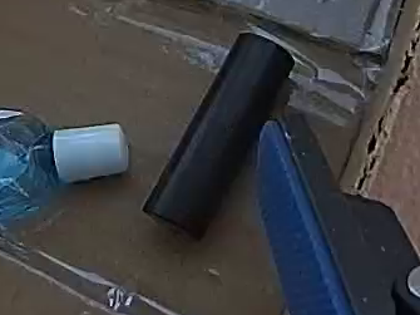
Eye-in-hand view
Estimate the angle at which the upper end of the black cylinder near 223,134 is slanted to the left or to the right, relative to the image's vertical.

30° right.

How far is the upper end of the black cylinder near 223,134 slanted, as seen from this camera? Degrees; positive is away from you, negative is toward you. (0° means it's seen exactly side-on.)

12

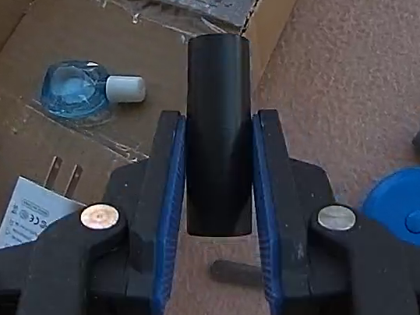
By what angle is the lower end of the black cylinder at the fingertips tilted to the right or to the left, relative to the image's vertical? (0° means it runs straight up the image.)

1° right.

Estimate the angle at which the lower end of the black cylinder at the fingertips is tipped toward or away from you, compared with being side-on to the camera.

0°.

